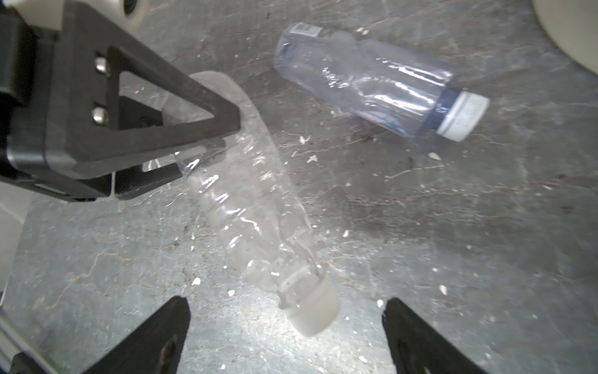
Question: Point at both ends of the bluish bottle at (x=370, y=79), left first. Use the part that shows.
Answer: (x=278, y=39) and (x=476, y=125)

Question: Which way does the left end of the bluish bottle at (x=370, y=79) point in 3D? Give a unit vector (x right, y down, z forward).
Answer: (-0.80, -0.53, 0.28)

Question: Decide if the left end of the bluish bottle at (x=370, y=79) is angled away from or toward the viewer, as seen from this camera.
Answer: Away.

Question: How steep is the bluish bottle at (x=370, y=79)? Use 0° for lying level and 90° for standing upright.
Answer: 4 deg.

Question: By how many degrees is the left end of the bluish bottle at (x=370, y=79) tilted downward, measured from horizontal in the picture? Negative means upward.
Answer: -23

